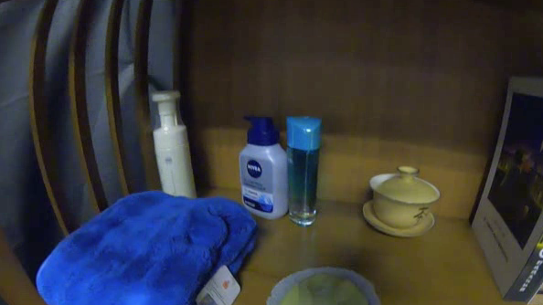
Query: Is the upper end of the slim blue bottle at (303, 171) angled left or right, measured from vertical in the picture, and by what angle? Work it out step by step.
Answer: Ends: upper (306, 116); lower (300, 225)
Result: 3 degrees right
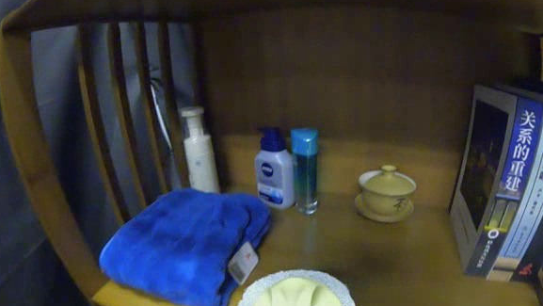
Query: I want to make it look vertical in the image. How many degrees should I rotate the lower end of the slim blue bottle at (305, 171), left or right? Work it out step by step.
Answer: Ends: lower (306, 214); upper (304, 128)
Result: Turn it 1 degree left
